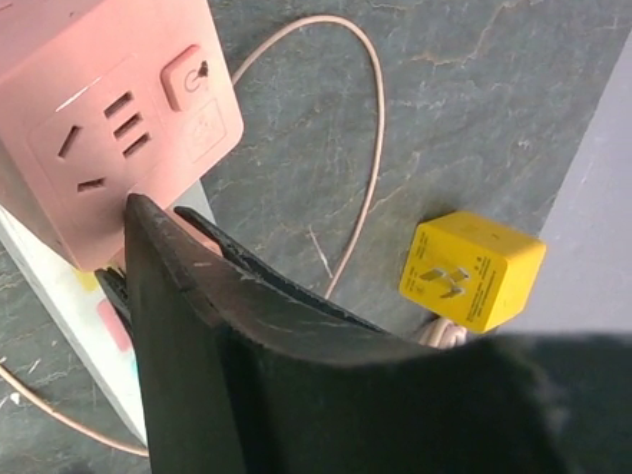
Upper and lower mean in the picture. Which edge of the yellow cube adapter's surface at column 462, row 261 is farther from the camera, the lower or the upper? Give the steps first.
Normal (right, down, forward): (-0.54, 0.20, -0.82)
Result: Lower.
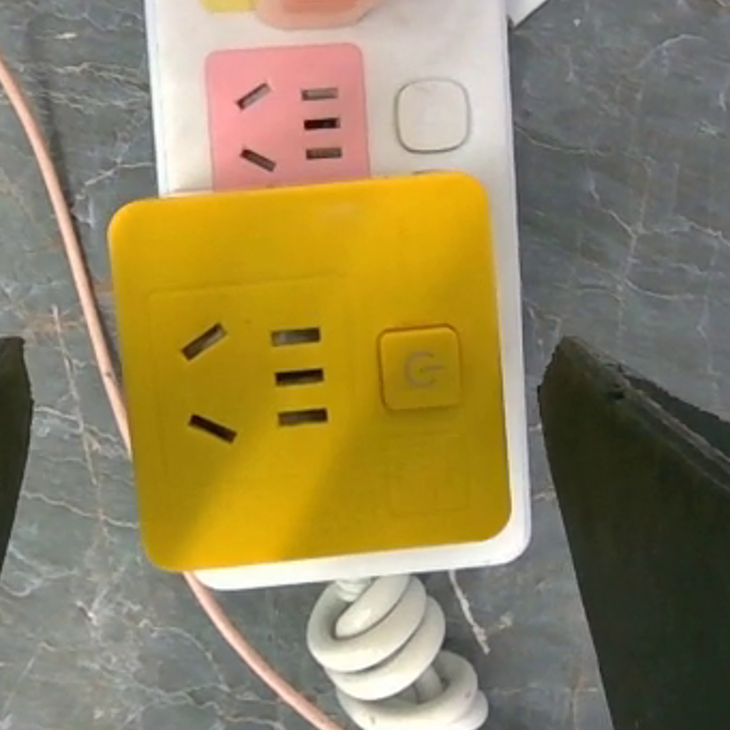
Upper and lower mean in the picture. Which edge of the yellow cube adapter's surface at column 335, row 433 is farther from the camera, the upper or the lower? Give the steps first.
Normal (right, down, forward): (0.10, 0.20, -0.98)
Result: Lower.
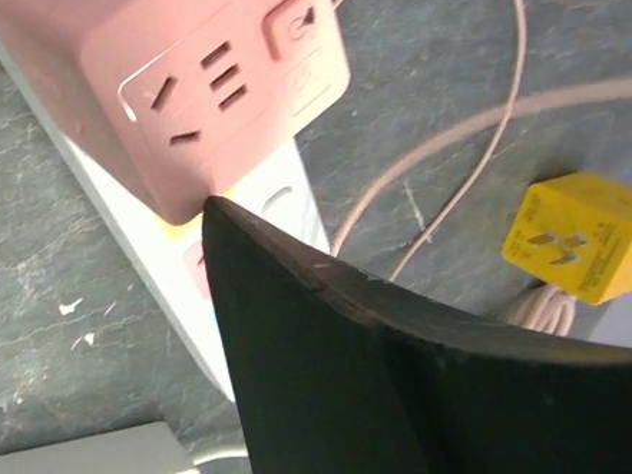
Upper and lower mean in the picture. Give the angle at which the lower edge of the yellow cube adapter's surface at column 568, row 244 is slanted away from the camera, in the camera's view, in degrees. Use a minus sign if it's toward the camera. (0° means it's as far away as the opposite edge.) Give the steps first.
Normal (right, down, forward): (-0.65, 0.21, -0.73)
Result: 14
